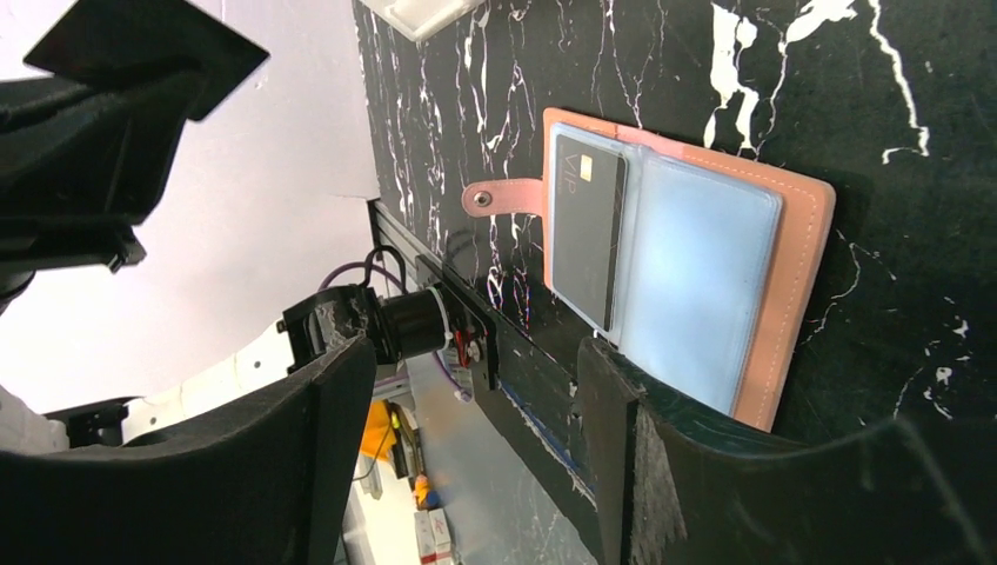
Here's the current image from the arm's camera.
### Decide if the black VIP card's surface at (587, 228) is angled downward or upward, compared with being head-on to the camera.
downward

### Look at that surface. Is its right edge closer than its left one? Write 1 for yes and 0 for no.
1

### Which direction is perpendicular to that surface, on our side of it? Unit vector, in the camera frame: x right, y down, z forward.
(-0.90, 0.22, -0.36)

